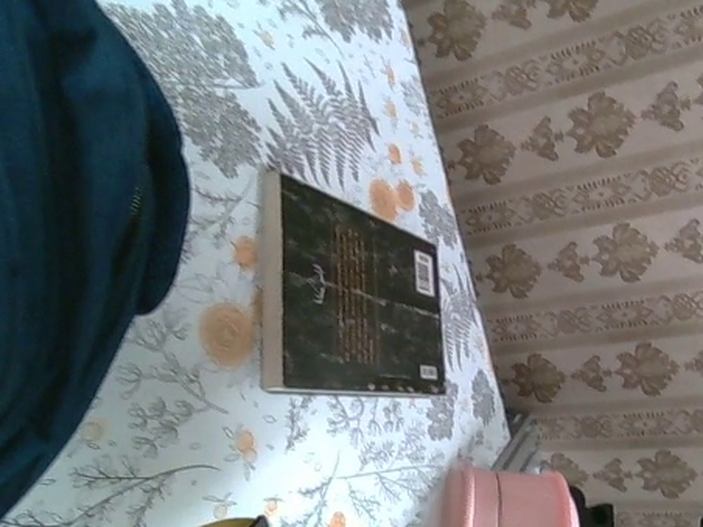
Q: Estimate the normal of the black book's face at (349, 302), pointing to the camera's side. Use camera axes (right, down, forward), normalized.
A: [0.79, -0.19, -0.58]
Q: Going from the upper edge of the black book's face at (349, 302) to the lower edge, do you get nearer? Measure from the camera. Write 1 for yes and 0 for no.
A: 1
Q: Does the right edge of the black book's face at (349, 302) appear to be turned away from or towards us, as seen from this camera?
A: away from us
